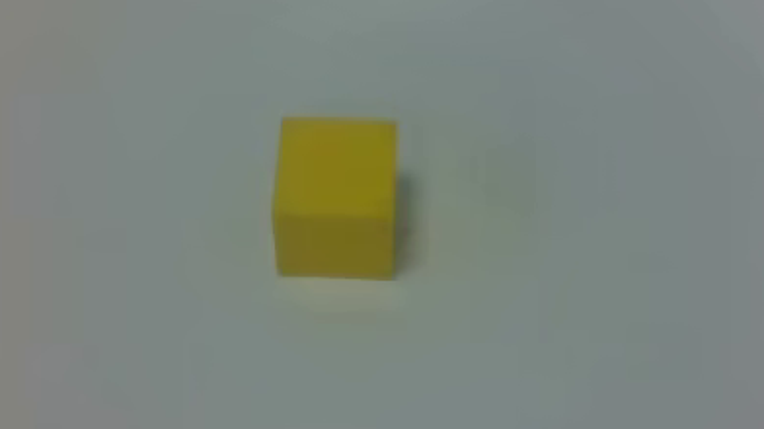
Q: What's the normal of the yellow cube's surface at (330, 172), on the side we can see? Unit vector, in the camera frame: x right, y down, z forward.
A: [0.02, -0.58, -0.81]
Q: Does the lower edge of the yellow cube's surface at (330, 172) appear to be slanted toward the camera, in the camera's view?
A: yes
